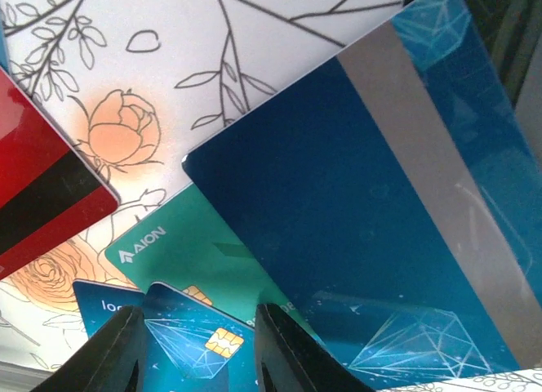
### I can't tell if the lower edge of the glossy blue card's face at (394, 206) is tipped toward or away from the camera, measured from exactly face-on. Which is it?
away from the camera

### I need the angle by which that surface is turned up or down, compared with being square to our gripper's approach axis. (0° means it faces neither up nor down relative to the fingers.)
6° down

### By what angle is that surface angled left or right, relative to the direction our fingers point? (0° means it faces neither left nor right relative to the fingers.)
13° left

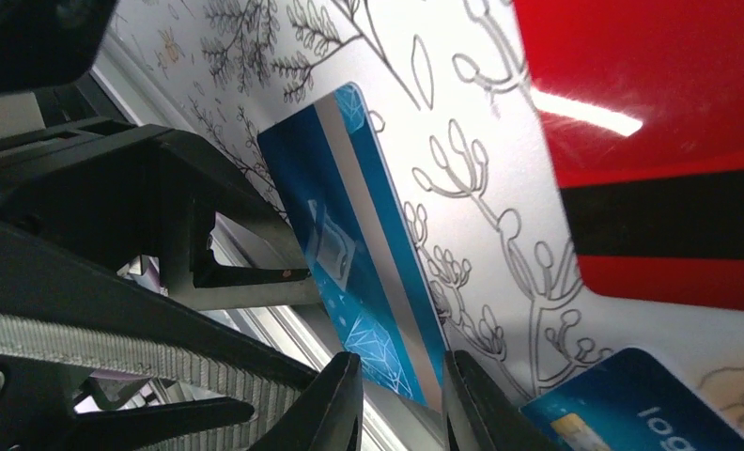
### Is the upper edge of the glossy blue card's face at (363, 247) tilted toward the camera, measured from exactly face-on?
yep

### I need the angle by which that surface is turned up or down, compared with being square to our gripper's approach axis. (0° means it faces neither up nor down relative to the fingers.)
6° down

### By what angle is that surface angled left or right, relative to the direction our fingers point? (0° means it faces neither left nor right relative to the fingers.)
42° left

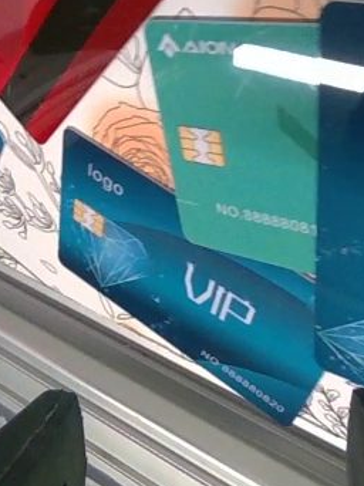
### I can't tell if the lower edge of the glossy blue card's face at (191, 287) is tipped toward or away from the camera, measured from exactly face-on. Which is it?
away from the camera

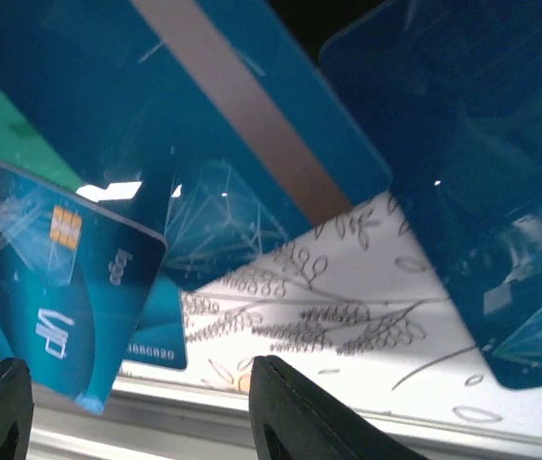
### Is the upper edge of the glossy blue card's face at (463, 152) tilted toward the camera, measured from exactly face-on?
yep

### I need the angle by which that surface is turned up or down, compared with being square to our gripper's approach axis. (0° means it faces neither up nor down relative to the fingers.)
6° down

